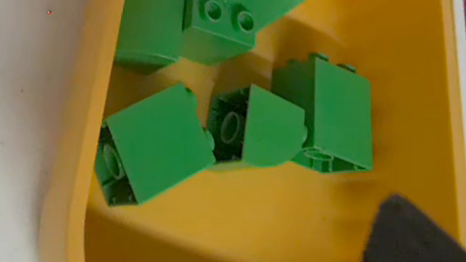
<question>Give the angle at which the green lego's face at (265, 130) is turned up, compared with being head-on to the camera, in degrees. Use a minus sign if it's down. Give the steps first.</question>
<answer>Normal (right, down, forward): x=0.58, y=-0.06, z=-0.81
Result: 5</answer>
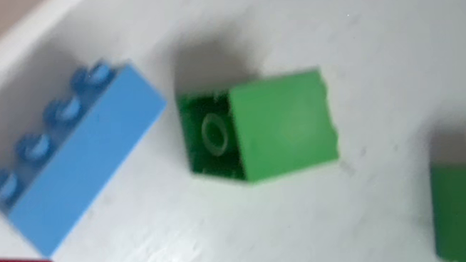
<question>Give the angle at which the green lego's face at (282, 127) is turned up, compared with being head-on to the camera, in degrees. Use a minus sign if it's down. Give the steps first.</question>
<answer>Normal (right, down, forward): x=0.63, y=0.00, z=-0.78
Result: 1</answer>
